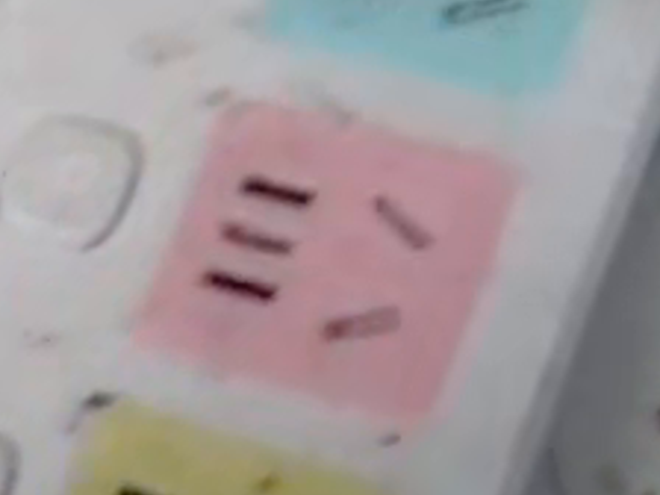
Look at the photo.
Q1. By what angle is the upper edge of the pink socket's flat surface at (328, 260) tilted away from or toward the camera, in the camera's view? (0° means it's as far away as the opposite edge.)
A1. away from the camera by 24 degrees

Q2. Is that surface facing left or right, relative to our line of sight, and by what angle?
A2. right by 7 degrees

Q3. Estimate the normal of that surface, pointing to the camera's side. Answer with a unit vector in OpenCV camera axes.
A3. x=0.11, y=-0.42, z=-0.90

